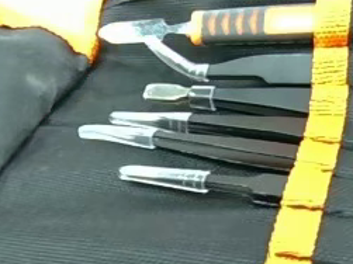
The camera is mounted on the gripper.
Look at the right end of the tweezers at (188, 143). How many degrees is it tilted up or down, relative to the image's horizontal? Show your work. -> Ends: right (295, 158); left (79, 129)
Result: 8° down.
